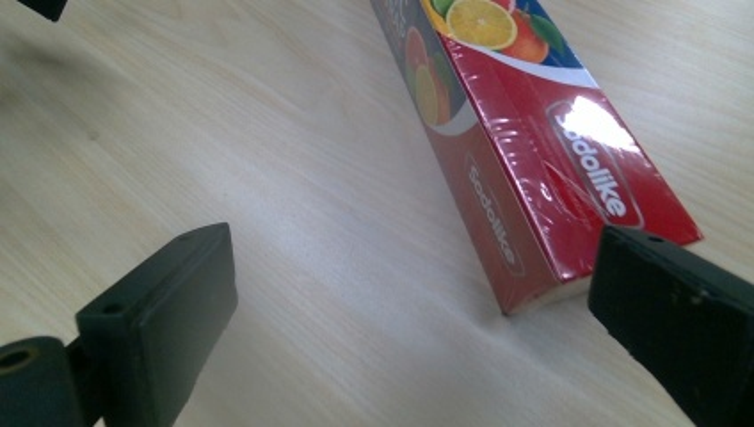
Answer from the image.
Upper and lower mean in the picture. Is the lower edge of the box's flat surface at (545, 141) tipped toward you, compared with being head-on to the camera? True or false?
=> true
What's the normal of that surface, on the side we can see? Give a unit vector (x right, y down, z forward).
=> [-0.02, -0.40, -0.91]
